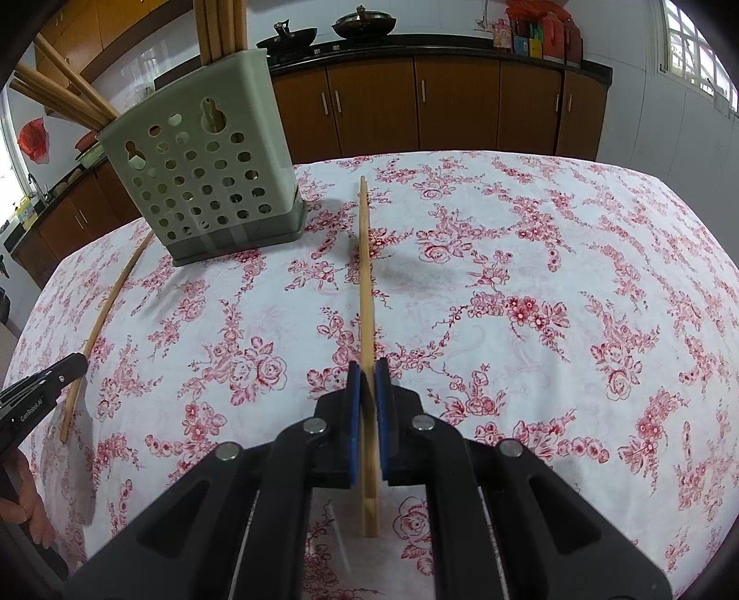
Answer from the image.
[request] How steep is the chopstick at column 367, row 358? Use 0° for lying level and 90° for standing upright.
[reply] 1°.
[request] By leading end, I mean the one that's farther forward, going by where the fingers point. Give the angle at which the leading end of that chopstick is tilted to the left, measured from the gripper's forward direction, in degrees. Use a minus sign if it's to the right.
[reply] 2
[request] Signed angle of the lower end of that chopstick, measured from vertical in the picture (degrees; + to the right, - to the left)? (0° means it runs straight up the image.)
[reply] 2
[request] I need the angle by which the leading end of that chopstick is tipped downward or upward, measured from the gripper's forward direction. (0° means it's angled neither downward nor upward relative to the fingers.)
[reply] Up by 37°.
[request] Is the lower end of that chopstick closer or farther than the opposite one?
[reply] Closer.
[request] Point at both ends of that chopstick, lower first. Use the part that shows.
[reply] column 372, row 537 and column 363, row 176
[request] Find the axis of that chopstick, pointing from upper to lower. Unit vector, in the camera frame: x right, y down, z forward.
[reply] x=0.03, y=0.78, z=-0.63
